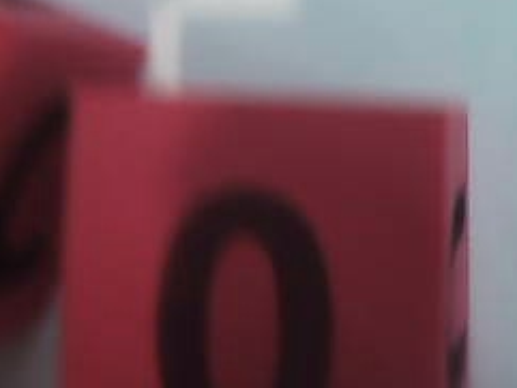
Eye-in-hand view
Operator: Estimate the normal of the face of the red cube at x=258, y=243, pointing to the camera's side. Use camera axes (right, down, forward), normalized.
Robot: [-0.25, 0.13, -0.96]
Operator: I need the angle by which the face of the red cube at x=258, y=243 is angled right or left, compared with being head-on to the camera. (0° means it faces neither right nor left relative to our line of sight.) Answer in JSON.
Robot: {"direction": "left", "degrees": 15}
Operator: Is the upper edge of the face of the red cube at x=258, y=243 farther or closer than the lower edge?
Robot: Closer
